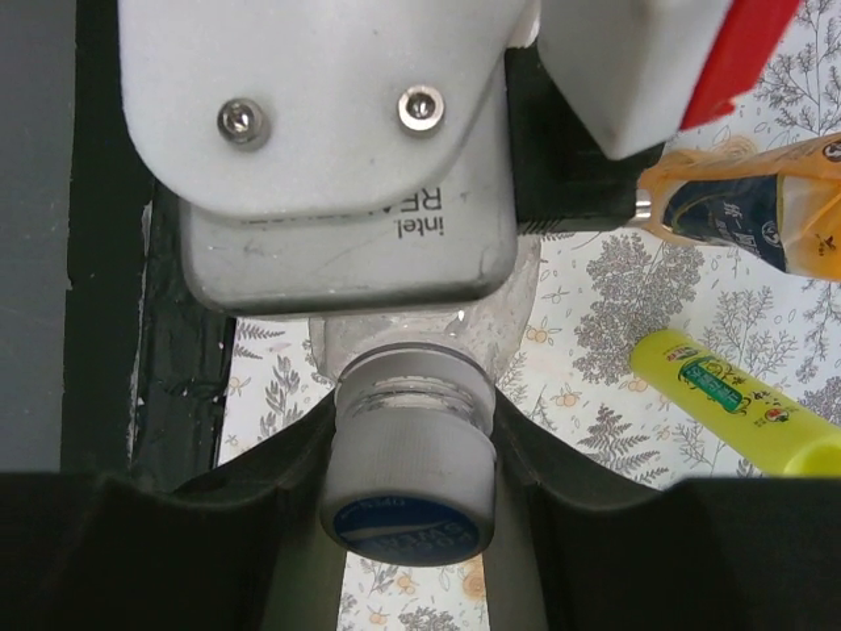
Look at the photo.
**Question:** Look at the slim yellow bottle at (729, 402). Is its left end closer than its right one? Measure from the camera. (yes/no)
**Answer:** No.

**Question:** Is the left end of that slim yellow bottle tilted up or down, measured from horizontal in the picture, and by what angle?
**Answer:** Up by 36°.

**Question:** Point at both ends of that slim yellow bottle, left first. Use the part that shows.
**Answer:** (642, 339) and (836, 478)

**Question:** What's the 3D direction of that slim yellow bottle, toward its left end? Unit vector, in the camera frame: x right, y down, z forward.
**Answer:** (-0.06, -0.29, 0.96)

